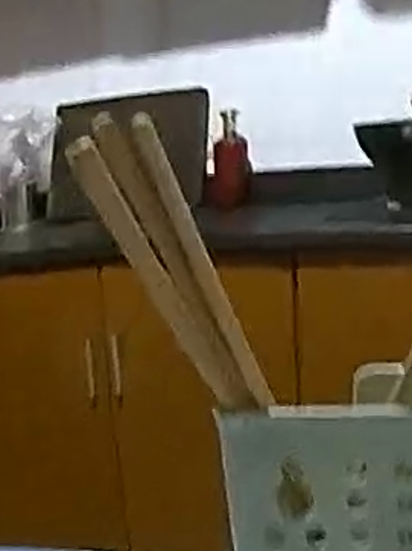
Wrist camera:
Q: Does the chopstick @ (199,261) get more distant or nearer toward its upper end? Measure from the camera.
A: Nearer.
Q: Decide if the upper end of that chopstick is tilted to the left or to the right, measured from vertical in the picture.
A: Left.
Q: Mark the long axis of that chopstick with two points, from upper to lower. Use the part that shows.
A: (137,112) and (267,409)
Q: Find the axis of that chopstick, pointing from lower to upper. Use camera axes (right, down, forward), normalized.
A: [-0.40, -0.86, -0.30]
